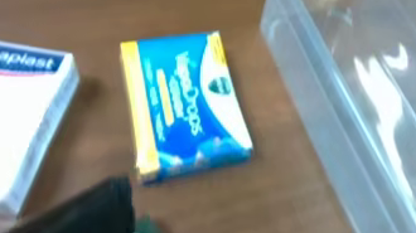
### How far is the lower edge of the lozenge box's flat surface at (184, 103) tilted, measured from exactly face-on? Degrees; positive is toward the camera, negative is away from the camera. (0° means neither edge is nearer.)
27

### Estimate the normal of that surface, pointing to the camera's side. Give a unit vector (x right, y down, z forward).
[0.07, -0.43, -0.90]

